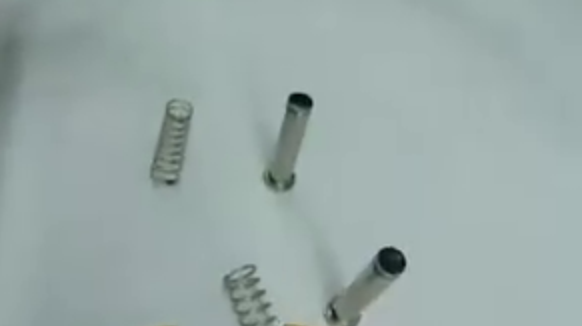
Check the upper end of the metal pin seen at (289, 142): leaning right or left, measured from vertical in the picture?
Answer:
Right.
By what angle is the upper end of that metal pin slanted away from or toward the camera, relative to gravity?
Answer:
1 degree toward.
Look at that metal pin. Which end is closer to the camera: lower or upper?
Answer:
Upper.
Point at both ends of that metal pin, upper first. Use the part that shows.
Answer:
(302, 93) and (276, 190)
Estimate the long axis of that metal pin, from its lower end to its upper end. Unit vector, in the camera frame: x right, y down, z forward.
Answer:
[0.18, -0.61, -0.77]
